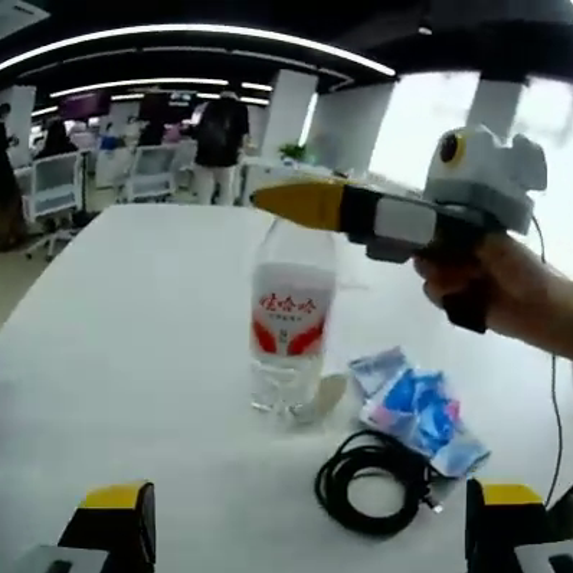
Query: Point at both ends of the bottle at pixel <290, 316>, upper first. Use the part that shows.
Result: <299, 221> and <282, 411>
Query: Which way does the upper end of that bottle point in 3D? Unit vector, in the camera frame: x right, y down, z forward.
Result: (0.08, -0.95, -0.31)
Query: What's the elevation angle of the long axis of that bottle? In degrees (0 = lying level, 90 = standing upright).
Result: 79 degrees.
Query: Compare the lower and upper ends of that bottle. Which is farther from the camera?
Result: The lower end.
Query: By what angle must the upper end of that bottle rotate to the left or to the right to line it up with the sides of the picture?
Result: Turn it 5 degrees to the left.
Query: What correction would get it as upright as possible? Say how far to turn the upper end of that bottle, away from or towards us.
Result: Turn it 8 degrees towards us.
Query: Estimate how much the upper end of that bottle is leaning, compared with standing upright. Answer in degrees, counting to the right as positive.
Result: -8
